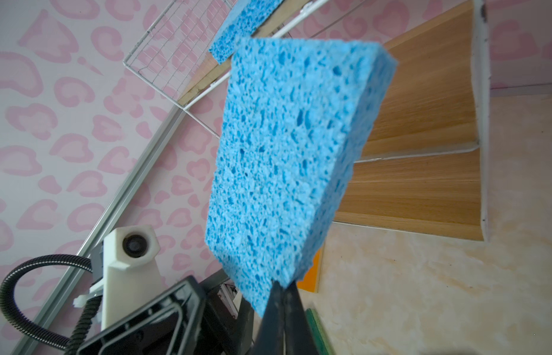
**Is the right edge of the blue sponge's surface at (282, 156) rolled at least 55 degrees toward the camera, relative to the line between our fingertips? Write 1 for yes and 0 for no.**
0

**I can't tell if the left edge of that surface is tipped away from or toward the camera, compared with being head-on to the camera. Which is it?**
Away.

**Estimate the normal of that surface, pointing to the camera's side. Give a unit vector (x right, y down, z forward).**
x=-0.71, y=0.06, z=-0.71

